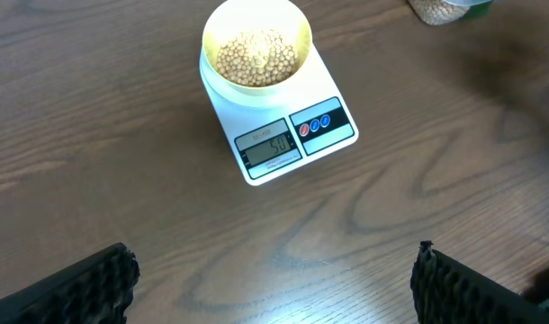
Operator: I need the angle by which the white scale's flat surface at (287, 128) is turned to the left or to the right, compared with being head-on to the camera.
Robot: Right by 6°.
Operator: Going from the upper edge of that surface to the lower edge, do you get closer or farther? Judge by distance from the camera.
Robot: Closer.
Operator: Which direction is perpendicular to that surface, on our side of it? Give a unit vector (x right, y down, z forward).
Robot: [0.05, -0.15, -0.99]
